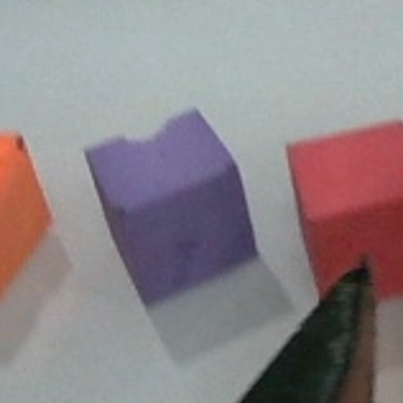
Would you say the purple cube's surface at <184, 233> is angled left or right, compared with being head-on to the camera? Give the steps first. Normal (right, down, forward): (0.32, 0.57, -0.75)
Result: Right
